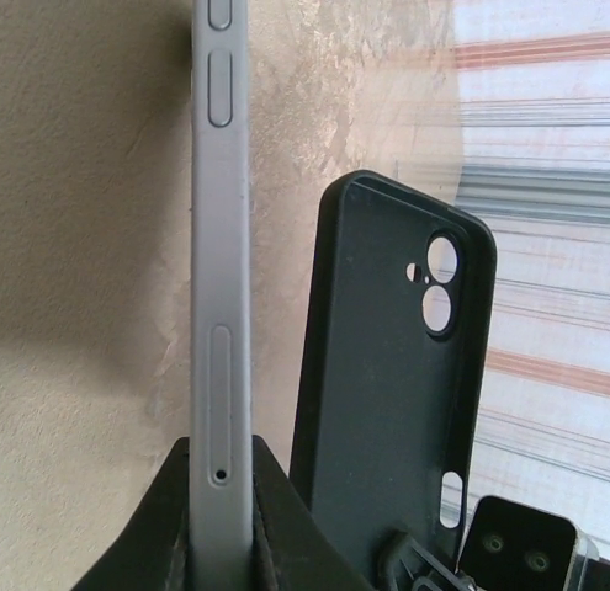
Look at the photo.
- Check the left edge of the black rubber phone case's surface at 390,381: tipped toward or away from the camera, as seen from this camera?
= toward
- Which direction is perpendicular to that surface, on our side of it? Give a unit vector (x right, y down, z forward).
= [0.66, 0.01, -0.75]
